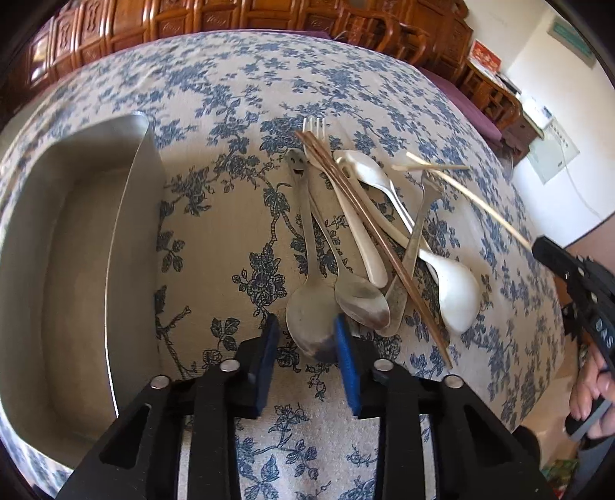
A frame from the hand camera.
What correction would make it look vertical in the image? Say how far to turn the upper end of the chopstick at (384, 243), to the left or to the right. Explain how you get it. Ends: upper (299, 128); lower (452, 368)
Result: turn it right by 33°
